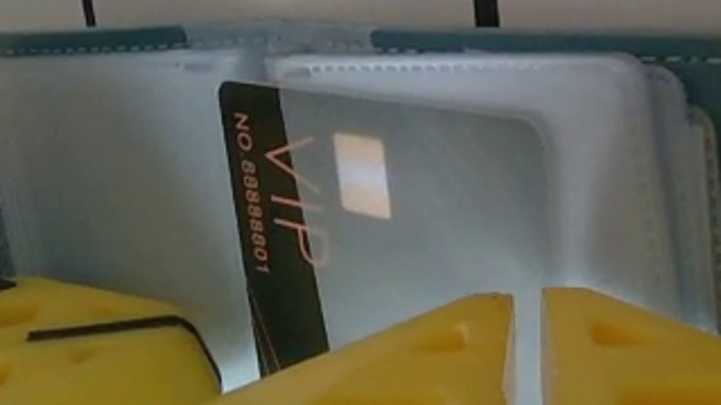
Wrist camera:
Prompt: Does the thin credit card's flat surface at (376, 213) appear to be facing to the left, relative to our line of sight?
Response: Yes.

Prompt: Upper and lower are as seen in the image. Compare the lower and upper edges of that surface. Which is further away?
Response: Lower.

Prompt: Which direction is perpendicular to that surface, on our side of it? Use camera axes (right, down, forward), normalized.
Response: x=-0.65, y=0.36, z=-0.67

